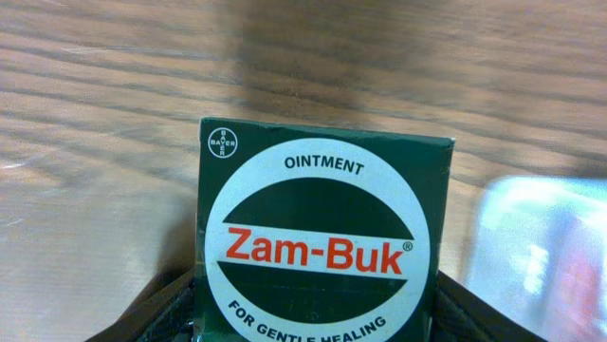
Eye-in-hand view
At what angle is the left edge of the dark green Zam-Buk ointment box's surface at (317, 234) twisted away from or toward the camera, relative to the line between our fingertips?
1° away from the camera
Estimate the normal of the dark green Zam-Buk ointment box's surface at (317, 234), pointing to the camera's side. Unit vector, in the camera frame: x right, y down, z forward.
[-0.03, 0.03, -1.00]
